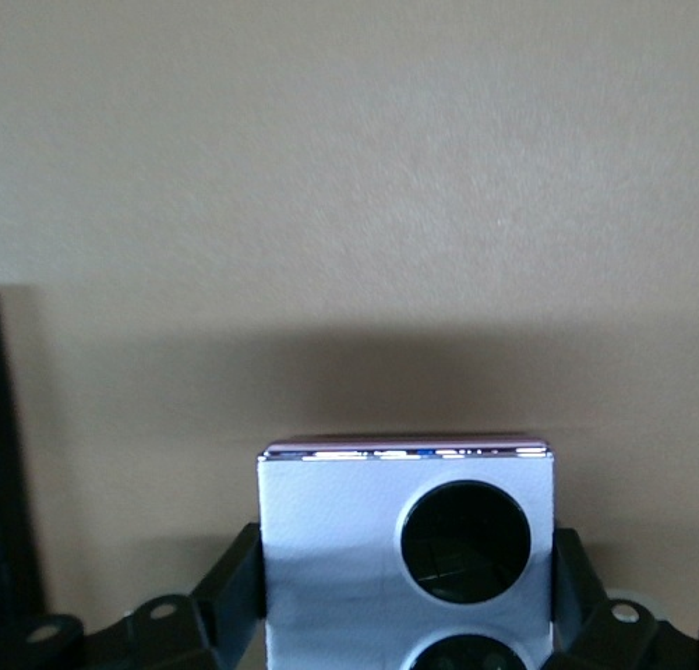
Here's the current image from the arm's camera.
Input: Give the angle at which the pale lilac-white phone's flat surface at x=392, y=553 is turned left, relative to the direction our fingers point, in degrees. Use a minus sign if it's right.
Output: 1
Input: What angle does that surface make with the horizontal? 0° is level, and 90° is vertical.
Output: 2°
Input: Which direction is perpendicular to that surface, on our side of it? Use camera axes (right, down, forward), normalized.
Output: x=-0.20, y=0.06, z=-0.98
